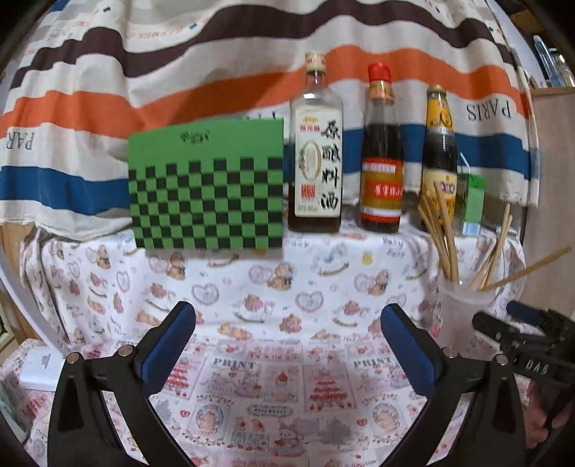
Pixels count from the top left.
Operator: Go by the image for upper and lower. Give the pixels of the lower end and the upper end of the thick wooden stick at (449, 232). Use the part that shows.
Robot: (456, 285) and (436, 181)
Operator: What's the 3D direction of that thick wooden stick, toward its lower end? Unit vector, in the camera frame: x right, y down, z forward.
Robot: x=0.24, y=0.97, z=-0.05
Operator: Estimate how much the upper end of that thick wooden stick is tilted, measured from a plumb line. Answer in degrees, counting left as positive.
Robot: 22
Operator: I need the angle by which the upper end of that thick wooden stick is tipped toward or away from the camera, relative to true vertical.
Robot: 1 degree away
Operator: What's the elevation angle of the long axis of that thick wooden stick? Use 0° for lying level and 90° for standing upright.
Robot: 68 degrees
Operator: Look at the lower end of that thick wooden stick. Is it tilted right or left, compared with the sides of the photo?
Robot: right
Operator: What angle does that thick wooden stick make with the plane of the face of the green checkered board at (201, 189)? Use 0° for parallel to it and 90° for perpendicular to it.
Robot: 20 degrees
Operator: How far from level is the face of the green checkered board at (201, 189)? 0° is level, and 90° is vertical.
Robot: 86 degrees
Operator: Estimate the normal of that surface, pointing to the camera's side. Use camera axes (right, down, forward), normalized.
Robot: x=0.07, y=0.29, z=-0.95
